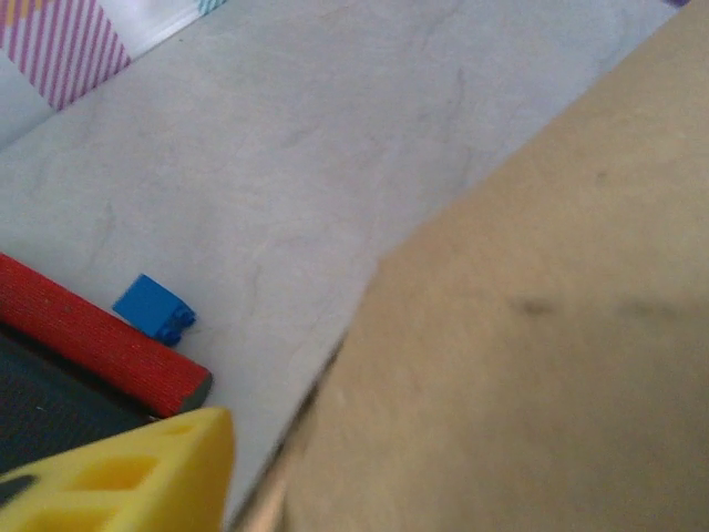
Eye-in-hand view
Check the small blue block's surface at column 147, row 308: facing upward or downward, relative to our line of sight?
upward
